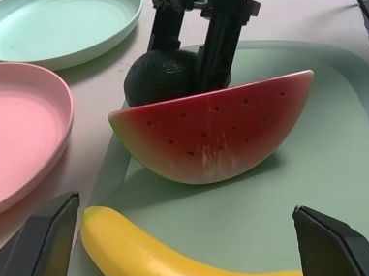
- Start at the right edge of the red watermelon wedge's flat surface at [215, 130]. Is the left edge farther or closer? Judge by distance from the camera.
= closer
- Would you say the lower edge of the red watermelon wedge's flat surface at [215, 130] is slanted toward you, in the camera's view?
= nope
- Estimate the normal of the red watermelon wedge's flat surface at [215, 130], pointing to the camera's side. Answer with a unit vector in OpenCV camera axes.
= (0.16, 0.47, -0.87)
